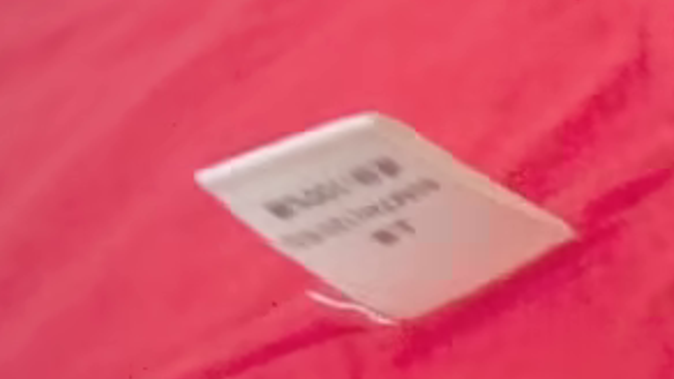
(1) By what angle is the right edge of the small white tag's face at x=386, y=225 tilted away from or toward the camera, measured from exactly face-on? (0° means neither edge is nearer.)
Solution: 4° away
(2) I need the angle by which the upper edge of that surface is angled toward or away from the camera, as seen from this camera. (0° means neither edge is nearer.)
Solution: 48° toward
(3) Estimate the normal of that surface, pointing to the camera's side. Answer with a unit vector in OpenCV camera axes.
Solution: [0.03, 0.72, -0.69]
